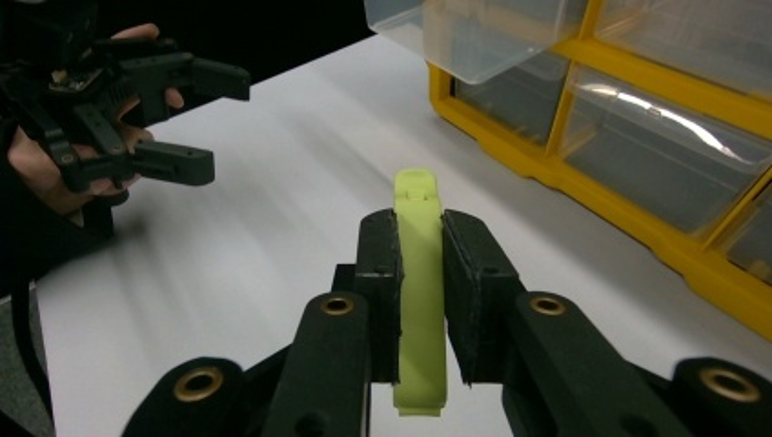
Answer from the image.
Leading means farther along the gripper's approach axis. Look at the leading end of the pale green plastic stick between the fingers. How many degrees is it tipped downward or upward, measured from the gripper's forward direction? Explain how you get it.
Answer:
Ends: upper column 418, row 169; lower column 425, row 415
Axis, lower to upper (right, down, forward): [0.00, -0.92, 0.40]
Fingers: [-0.01, -0.31, 0.95]
Result: 49° upward
